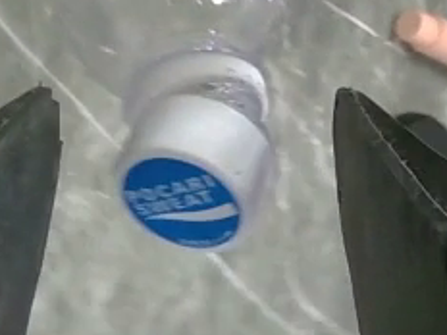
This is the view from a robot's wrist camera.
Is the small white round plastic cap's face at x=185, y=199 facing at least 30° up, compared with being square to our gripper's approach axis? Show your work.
Normal (right, down, forward): x=-0.26, y=0.72, z=-0.65
Fingers: x=0.01, y=-0.88, z=0.48
Result: no

